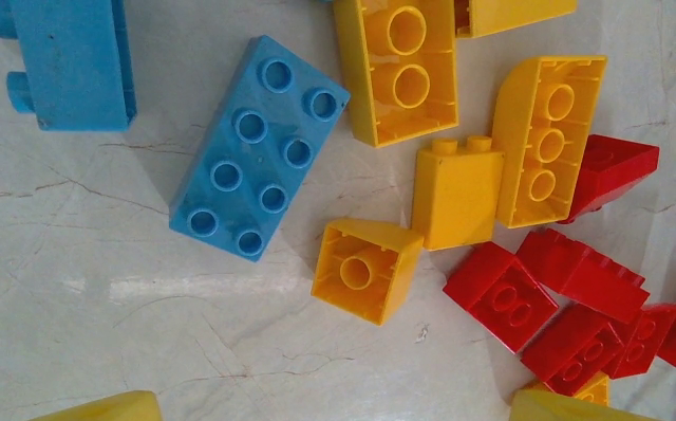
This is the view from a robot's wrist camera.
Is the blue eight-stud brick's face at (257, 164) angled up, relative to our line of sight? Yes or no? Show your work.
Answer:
Normal (right, down, forward): x=0.30, y=0.28, z=-0.91
Result: No
